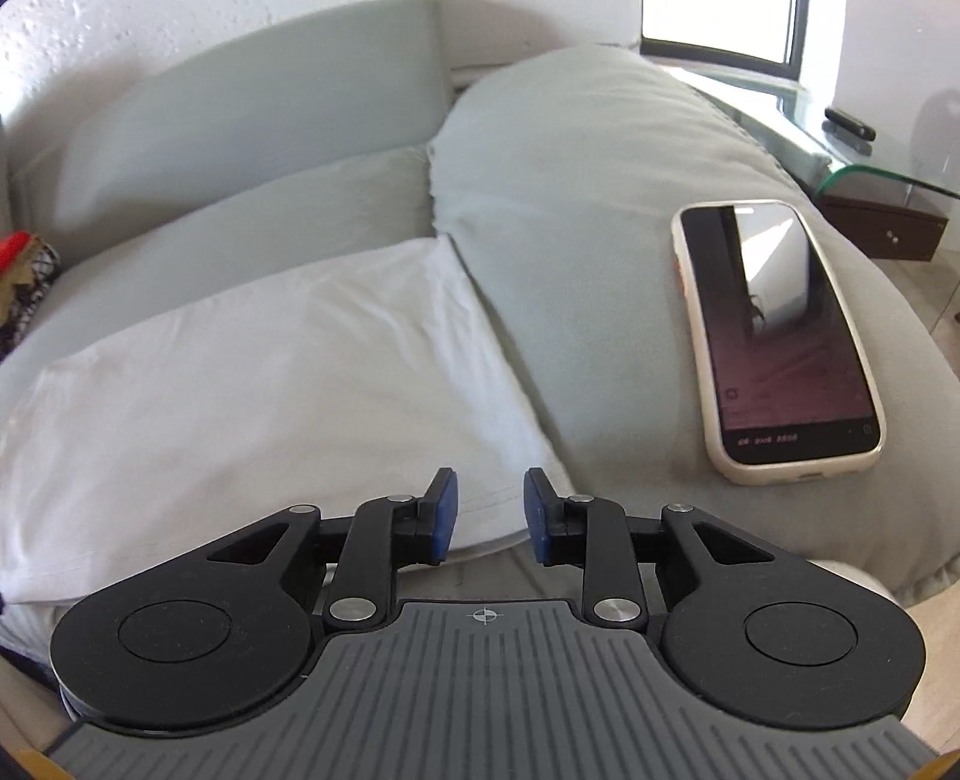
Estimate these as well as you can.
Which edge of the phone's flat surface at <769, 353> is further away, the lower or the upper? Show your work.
Normal (right, down, forward): [-0.37, -0.50, -0.78]
Result: The upper edge.
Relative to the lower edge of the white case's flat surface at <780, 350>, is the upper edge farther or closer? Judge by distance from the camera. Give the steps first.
Normal (right, down, forward): [-0.37, -0.50, -0.78]
Result: Farther.
